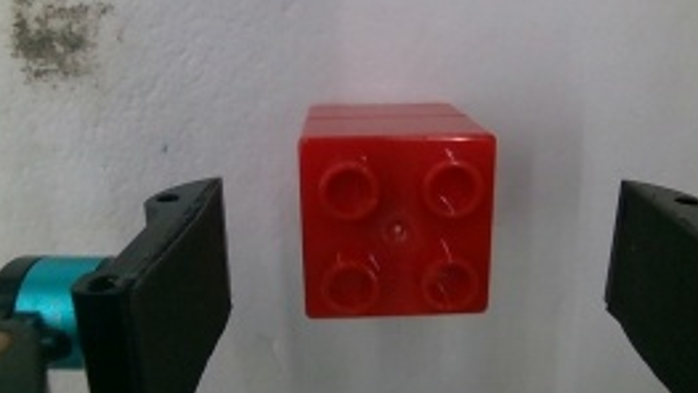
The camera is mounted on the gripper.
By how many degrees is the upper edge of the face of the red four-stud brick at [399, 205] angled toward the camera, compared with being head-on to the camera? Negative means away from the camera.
16
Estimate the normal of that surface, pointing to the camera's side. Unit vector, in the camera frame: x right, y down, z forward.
x=0.02, y=0.25, z=-0.97
